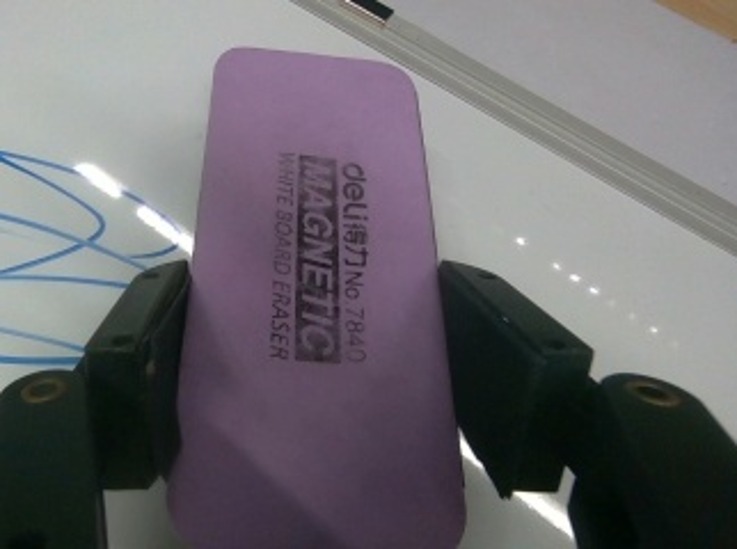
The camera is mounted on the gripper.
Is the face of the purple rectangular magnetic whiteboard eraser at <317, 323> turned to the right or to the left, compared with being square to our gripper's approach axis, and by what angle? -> 4° right
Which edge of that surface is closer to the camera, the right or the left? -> Left
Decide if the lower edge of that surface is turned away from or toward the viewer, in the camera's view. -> Toward
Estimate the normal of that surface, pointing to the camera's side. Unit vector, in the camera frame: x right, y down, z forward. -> [0.26, -0.30, -0.92]
